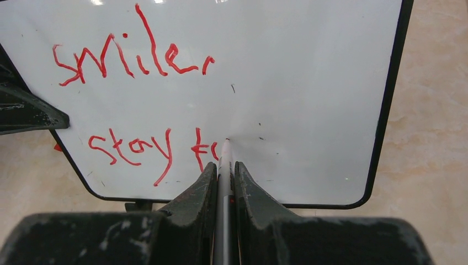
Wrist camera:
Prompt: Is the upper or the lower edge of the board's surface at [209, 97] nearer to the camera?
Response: The upper edge

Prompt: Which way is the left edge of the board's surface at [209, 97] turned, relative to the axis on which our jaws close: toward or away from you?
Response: Away from me

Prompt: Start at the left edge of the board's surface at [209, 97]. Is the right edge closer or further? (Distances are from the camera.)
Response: Closer

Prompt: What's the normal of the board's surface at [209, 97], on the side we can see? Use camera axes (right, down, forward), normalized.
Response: x=-0.17, y=0.53, z=-0.83

